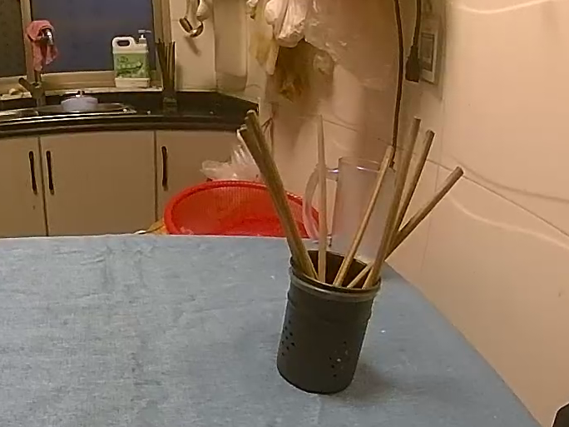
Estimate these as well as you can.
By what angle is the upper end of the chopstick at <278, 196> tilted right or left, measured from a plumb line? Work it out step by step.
Ends: upper <243, 114>; lower <308, 281>
Axis, lower to upper (right, down, forward): [-0.31, -0.86, -0.41]
Up: [0.13, -0.96, -0.26]
Result: left by 25°
